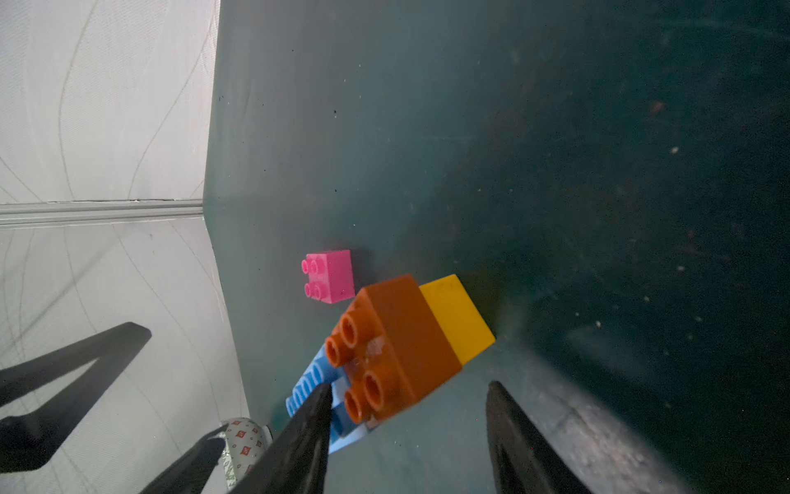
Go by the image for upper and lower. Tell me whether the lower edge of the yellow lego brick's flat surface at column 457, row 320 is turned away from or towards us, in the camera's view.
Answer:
towards
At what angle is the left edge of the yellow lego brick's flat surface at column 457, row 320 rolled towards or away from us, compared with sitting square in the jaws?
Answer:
towards by 28°
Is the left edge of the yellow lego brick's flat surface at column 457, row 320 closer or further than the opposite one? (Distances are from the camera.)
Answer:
closer
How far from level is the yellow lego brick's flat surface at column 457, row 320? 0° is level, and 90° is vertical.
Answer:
88°
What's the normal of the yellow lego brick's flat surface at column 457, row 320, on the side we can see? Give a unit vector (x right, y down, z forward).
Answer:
(0.46, -0.57, -0.68)
